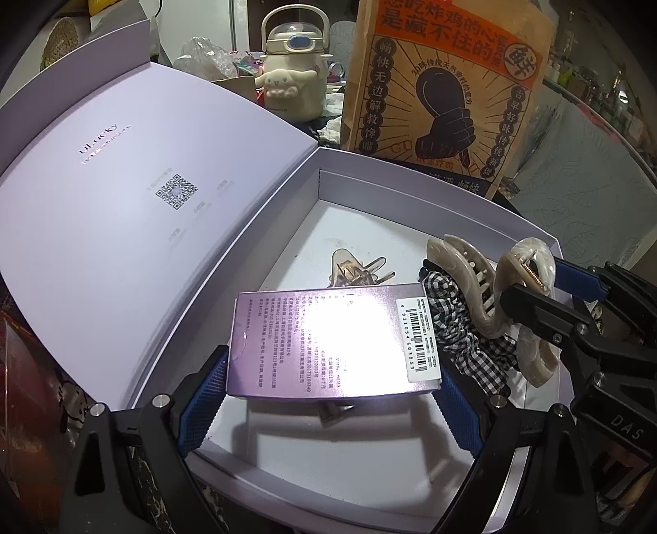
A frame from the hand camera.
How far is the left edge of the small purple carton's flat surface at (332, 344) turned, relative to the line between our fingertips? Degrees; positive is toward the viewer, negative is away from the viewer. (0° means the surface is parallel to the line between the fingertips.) -4
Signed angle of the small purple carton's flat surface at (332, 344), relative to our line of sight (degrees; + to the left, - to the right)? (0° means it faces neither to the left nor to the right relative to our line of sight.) 2
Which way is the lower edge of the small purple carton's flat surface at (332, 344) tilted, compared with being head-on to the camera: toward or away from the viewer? Toward the viewer
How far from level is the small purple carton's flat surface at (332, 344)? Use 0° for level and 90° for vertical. 6 degrees
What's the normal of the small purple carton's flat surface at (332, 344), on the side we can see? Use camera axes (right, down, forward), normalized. [-0.06, -0.55, -0.83]
